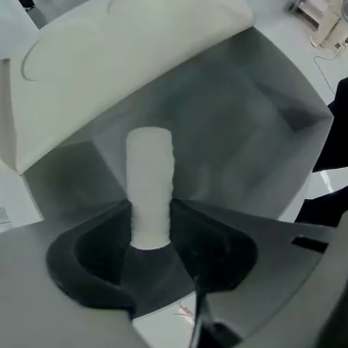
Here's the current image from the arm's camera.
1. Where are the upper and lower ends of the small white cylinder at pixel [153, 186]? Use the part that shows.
[157, 127] and [147, 250]
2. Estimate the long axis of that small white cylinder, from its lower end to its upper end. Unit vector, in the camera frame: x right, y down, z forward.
x=0.07, y=-0.99, z=-0.11
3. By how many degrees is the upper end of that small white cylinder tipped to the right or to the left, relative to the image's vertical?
right by 5°
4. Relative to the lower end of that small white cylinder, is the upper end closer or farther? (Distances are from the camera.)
closer
